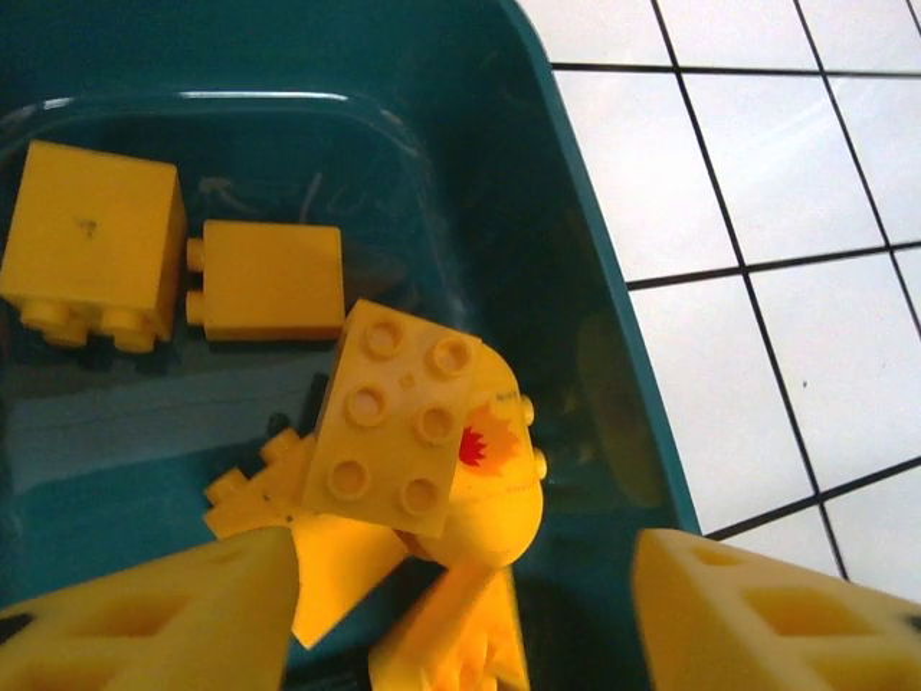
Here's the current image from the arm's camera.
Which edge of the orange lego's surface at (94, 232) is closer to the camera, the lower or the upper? Lower.
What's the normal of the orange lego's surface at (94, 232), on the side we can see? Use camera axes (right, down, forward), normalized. (0.36, -0.21, -0.91)
